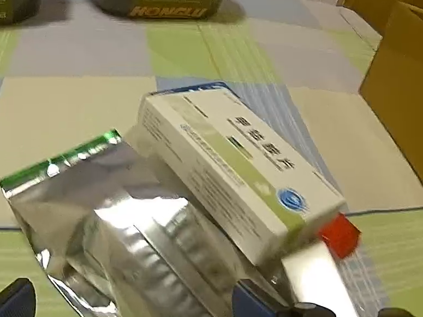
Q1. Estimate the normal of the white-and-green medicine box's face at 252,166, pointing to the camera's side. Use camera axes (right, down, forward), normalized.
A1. [0.32, -0.76, -0.57]

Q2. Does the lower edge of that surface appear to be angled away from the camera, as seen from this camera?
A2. No

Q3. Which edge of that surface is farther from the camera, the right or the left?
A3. The right edge

